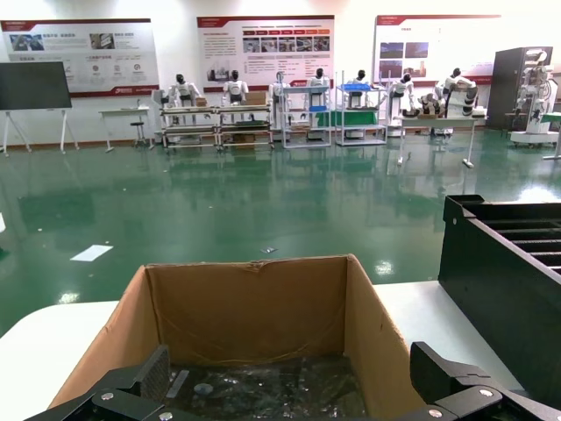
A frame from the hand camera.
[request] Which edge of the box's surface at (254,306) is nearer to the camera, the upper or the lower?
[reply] Upper
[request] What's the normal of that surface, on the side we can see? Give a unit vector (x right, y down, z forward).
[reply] [0.04, 0.32, -0.95]
